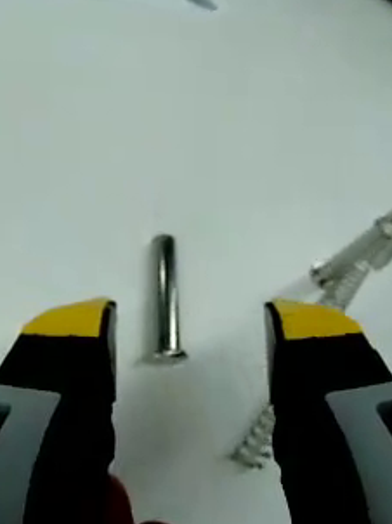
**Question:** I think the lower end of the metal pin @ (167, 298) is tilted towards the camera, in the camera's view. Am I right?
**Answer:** Yes.

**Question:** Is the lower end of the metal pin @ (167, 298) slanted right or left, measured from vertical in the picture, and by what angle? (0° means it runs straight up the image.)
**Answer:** 3° right.

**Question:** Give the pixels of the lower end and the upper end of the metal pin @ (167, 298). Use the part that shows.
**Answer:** (171, 361) and (164, 235)

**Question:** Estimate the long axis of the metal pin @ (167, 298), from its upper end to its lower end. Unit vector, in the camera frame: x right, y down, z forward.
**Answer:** (0.09, 0.93, -0.37)

